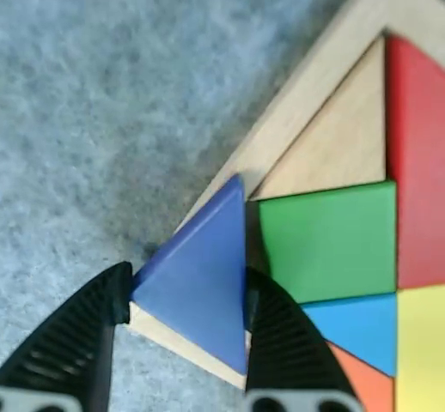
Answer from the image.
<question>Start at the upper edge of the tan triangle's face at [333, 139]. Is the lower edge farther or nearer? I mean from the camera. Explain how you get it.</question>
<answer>Normal (right, down, forward): (-0.01, 0.40, -0.92)
Result: Farther.</answer>
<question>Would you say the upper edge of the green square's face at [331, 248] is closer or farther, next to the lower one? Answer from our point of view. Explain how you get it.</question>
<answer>Normal (right, down, forward): (0.05, 0.41, -0.91)
Result: Closer.</answer>
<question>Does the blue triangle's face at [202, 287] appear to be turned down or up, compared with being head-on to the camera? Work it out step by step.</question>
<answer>Normal (right, down, forward): (0.02, 0.41, -0.91)
Result: Down.</answer>
